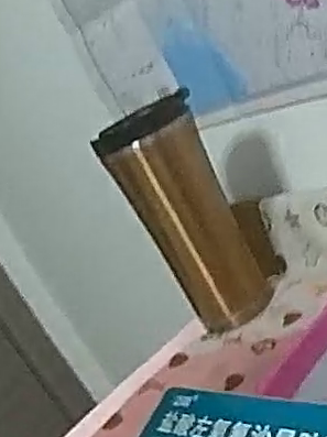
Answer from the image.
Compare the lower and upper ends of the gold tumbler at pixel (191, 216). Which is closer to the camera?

upper

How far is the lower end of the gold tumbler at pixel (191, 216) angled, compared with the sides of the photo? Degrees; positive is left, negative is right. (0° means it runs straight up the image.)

-28

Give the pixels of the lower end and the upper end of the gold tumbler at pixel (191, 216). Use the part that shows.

(248, 321) and (135, 110)

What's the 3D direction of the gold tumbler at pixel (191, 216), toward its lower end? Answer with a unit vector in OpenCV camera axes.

x=0.47, y=0.84, z=0.28

